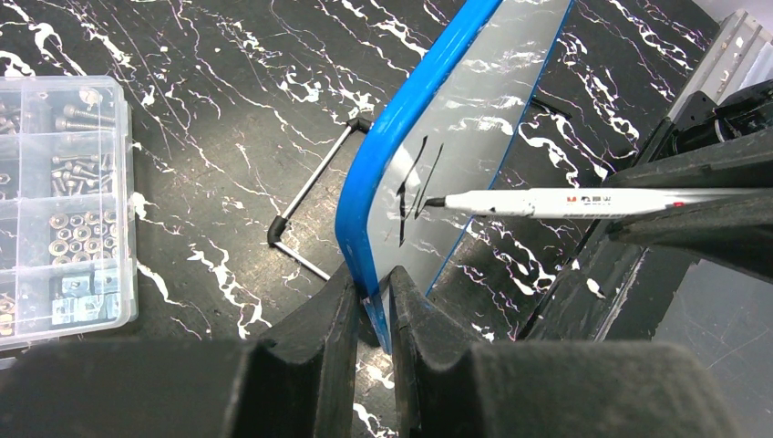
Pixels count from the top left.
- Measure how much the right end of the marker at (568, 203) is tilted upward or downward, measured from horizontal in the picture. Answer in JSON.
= {"direction": "up", "degrees": 2}
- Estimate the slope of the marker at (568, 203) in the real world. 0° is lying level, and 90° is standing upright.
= 18°
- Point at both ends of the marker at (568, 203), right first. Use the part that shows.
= (765, 197) and (425, 206)
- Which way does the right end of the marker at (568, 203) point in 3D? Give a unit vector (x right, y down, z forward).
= [1.00, -0.03, -0.06]
